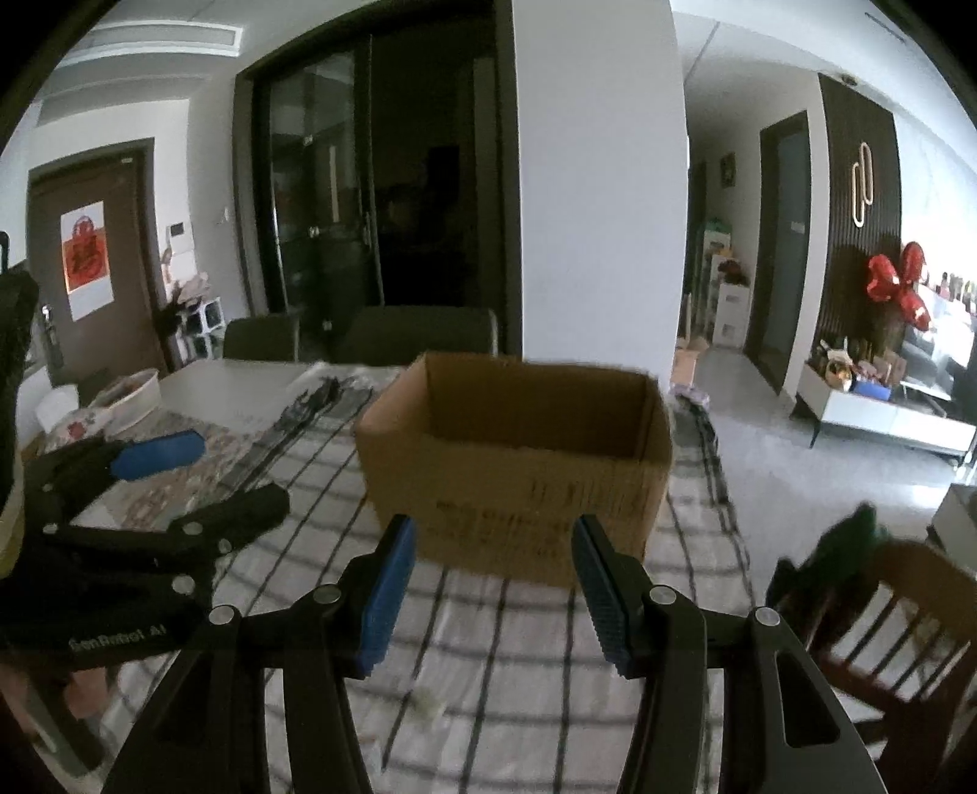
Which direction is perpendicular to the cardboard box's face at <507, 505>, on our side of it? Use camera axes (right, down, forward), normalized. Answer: [-0.29, 0.48, -0.83]
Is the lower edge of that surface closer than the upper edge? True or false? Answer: false
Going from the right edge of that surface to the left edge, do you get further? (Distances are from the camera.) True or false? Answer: true
